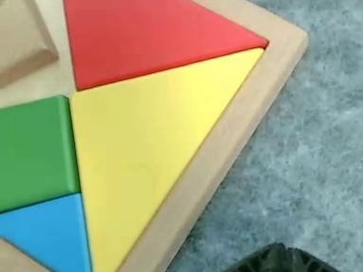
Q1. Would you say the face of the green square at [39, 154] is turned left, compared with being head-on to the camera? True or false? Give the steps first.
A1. Normal (right, down, forward): (-0.31, -0.31, -0.90)
Result: True.

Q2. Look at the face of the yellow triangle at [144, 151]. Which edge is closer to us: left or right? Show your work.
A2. Normal (right, down, forward): (-0.30, -0.31, -0.90)
Result: Right.

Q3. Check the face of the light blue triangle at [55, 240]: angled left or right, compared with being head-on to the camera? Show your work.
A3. Normal (right, down, forward): (-0.32, -0.29, -0.90)
Result: Left.

